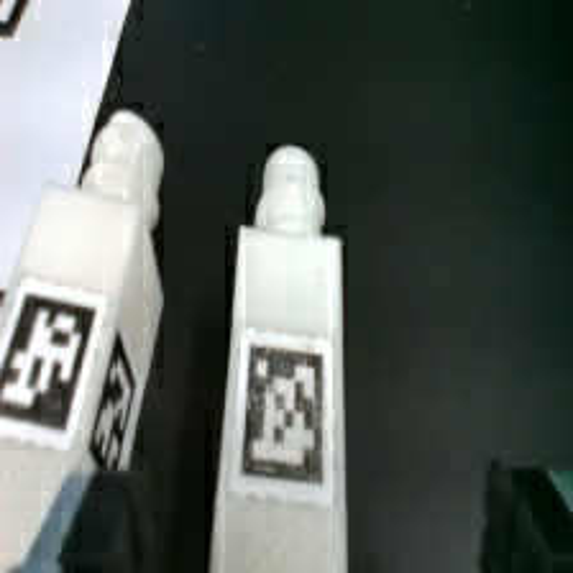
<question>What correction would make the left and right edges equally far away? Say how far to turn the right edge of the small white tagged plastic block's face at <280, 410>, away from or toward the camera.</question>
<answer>turn it toward the camera by 1°</answer>
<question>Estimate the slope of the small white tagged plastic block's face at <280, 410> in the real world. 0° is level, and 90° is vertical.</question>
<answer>1°</answer>
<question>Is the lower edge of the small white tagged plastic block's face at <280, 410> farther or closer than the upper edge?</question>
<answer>closer</answer>
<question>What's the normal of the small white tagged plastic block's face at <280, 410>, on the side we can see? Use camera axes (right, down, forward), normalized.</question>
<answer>(0.04, -0.56, -0.83)</answer>
